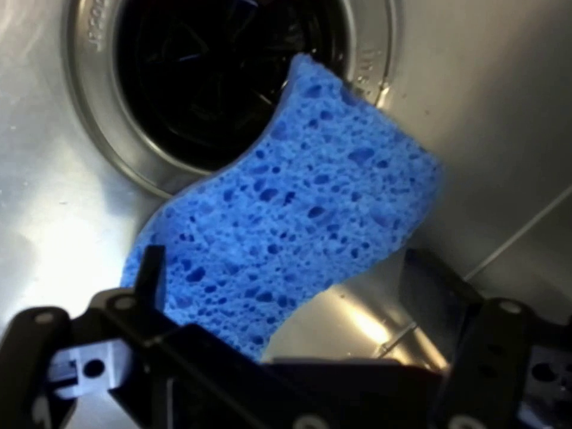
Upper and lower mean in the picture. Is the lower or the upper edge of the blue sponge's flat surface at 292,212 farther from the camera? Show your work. Normal (right, down, forward): x=0.18, y=0.32, z=-0.93
Result: the lower edge
